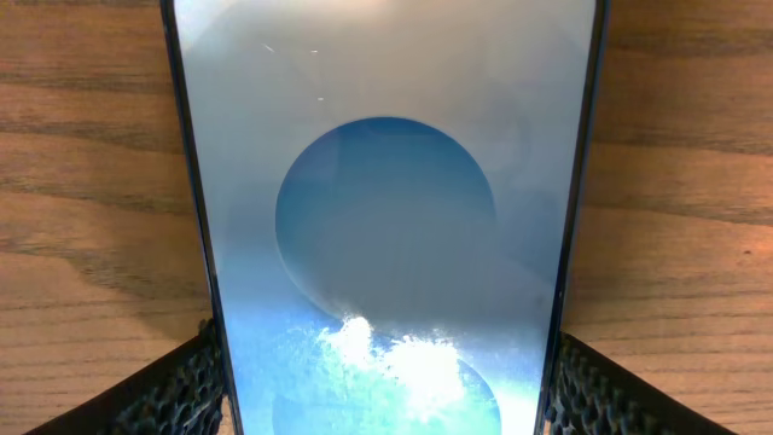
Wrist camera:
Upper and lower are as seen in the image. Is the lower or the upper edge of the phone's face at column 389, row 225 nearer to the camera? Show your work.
Normal (right, down, forward): [0.02, 0.28, -0.96]
Result: Upper.
